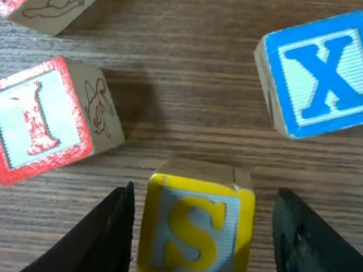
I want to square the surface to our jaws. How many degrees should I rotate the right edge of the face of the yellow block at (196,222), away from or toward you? Turn it away from me by 2 degrees.
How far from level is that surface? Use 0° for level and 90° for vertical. 3 degrees.
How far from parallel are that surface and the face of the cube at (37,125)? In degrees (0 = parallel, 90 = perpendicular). 3 degrees.
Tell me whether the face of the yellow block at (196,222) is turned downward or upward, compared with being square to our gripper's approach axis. Up.
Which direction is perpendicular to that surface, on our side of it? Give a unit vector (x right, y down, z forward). [-0.10, 0.05, -0.99]
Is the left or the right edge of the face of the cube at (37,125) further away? Left.
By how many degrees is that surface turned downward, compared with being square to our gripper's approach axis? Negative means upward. -31
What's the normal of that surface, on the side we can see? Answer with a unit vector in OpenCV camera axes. [-0.15, 0.06, -0.99]
